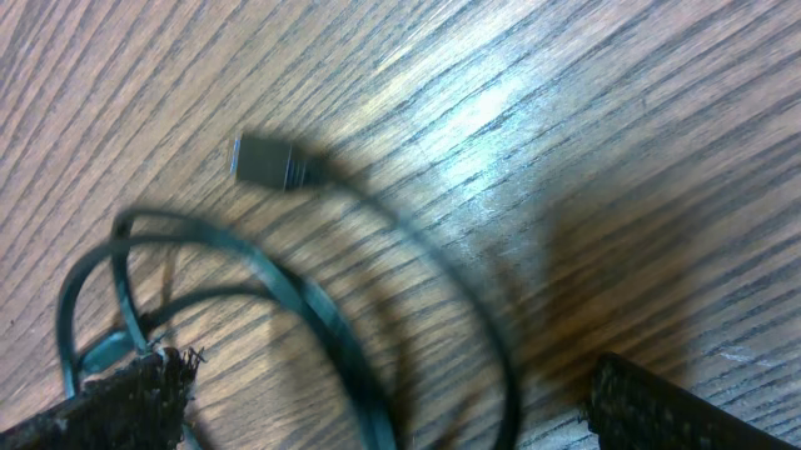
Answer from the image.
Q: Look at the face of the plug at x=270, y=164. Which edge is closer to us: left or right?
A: Right
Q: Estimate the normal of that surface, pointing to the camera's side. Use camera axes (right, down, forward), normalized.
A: [-0.33, 0.10, -0.94]
